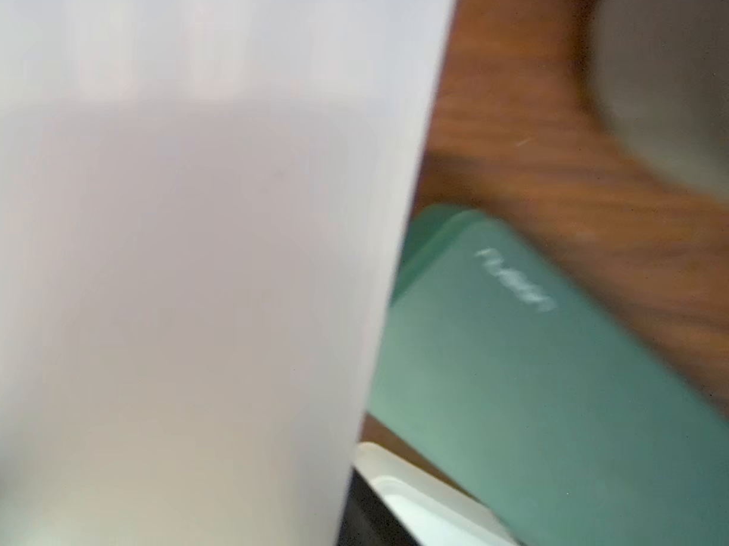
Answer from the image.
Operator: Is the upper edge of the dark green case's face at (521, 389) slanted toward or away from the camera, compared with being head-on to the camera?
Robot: Toward the camera
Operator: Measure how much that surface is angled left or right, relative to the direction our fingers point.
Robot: 6° left
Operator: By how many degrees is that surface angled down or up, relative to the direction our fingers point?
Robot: 13° up
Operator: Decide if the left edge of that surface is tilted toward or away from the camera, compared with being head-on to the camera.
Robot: Toward the camera
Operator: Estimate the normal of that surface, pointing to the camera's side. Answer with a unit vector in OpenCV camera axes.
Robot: x=0.34, y=0.37, z=-0.86
